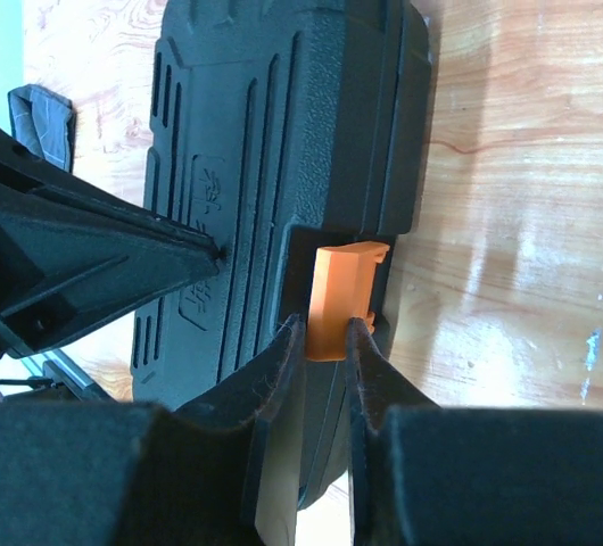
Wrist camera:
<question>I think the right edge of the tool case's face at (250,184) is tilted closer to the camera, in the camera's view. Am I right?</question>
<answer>Yes.</answer>
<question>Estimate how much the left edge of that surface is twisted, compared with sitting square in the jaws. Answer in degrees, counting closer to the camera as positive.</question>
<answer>-42</answer>
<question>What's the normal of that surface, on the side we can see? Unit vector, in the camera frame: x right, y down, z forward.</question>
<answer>[-0.73, 0.03, -0.68]</answer>
